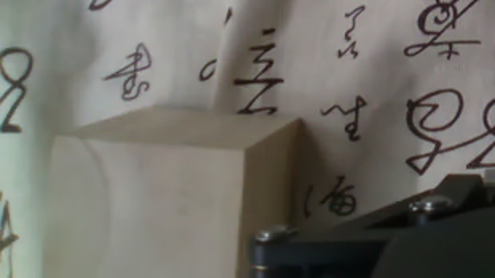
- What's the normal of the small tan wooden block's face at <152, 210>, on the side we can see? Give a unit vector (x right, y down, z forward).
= x=-0.38, y=0.15, z=-0.91
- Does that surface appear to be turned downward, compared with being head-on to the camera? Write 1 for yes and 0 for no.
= 1
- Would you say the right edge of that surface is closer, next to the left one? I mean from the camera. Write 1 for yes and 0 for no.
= 1
